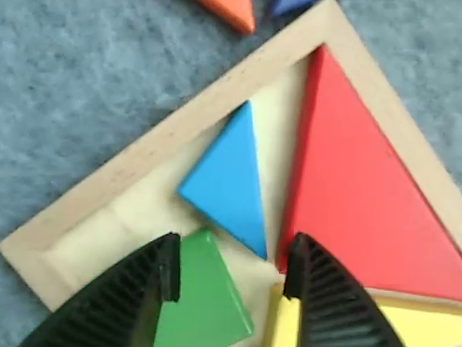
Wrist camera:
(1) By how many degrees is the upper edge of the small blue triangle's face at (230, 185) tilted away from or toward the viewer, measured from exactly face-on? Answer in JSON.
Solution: {"direction": "toward", "degrees": 8}
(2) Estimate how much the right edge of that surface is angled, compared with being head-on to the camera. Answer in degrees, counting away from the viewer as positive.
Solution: 8
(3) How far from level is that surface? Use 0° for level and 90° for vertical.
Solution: 1°
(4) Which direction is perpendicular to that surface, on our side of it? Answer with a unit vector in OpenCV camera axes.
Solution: x=0.13, y=0.10, z=-0.99
